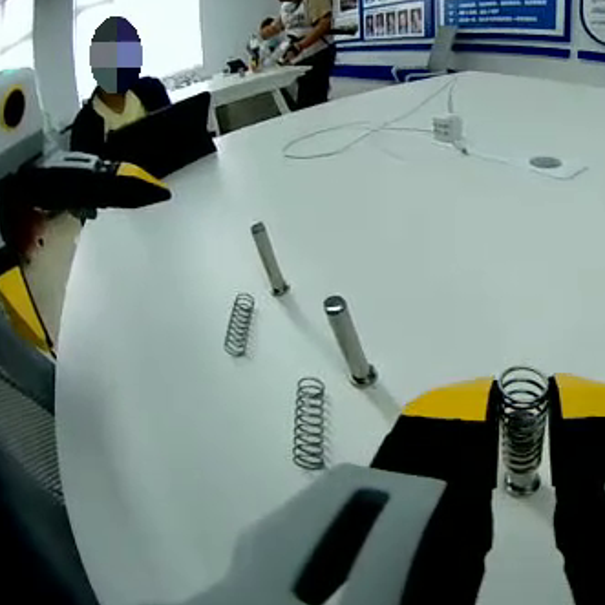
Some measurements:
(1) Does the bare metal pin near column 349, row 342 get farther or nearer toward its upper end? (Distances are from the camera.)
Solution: nearer
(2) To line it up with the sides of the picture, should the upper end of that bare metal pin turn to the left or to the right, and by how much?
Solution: turn it 22° right
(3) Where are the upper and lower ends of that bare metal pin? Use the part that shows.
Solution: column 331, row 296 and column 368, row 387
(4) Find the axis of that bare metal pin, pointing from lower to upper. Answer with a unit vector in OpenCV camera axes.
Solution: (-0.29, -0.75, -0.60)
